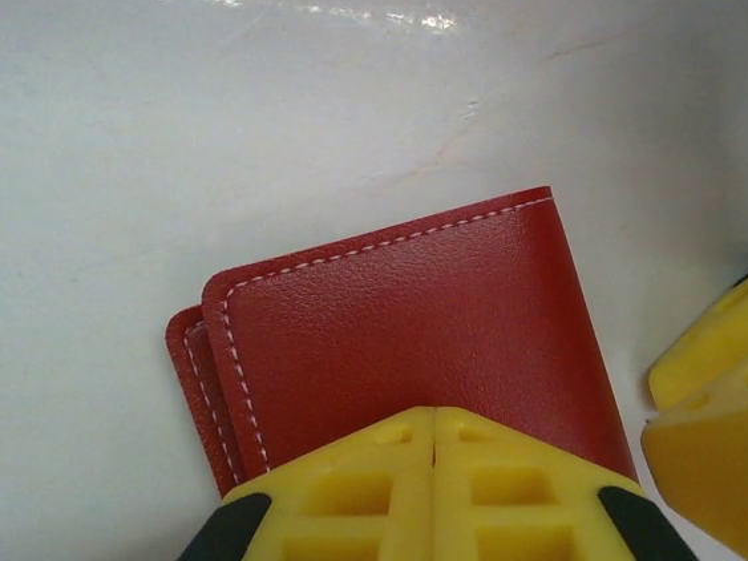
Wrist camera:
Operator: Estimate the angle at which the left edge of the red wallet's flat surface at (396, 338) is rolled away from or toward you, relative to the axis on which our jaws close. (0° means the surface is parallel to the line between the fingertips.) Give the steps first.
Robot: Normal (right, down, forward): x=0.18, y=0.00, z=-0.98
Line between the fingertips: x=0.99, y=-0.01, z=-0.11
Result: toward by 17°
